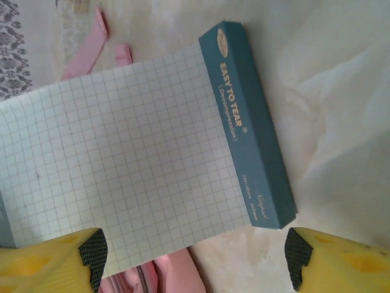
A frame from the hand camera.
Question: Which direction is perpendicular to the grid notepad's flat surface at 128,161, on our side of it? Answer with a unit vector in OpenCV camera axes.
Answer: (0.10, -0.04, -0.99)

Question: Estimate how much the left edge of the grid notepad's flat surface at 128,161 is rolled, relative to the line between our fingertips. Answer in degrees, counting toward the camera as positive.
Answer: 6

